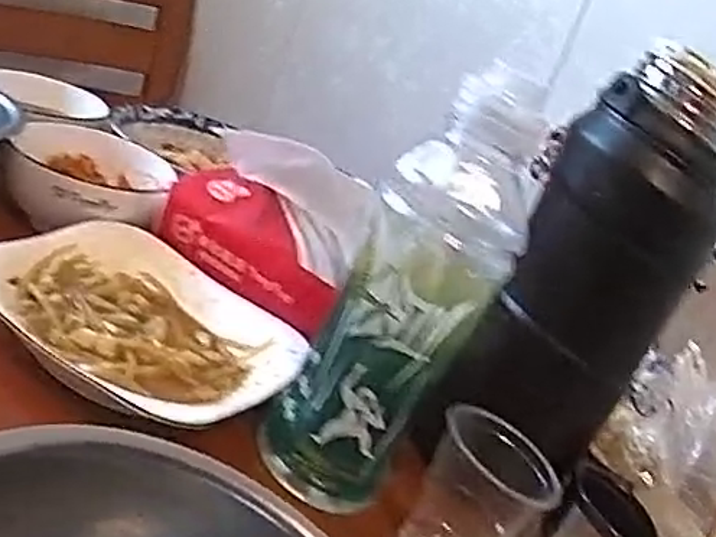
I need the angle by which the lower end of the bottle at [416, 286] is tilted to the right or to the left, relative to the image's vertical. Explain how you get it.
Ends: lower [291, 493]; upper [524, 76]
Result: 29° to the left

